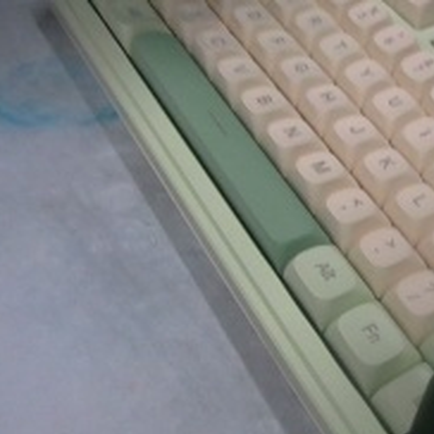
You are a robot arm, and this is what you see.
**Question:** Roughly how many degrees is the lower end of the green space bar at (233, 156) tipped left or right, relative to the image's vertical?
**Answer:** Right by 36°

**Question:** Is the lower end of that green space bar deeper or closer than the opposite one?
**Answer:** Closer

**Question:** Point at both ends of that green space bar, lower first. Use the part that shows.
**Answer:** (307, 257) and (143, 34)

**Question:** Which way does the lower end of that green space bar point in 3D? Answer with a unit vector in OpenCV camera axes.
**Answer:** [0.37, 0.63, -0.68]

